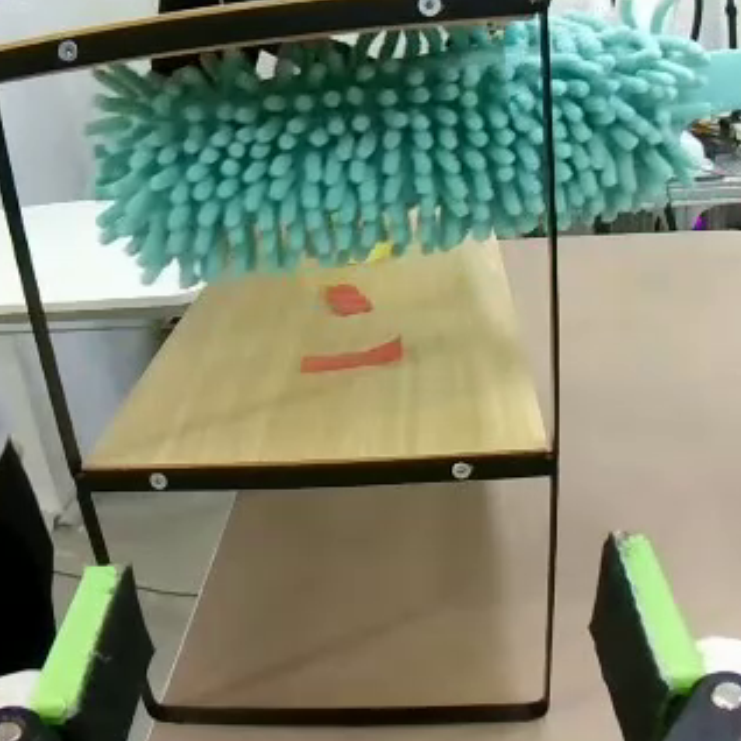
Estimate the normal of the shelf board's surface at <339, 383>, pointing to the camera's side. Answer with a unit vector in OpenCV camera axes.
x=-0.10, y=-0.89, z=-0.44
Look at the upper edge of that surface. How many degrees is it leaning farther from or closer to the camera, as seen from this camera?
Farther from the camera by 63°
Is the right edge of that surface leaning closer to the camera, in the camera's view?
Yes
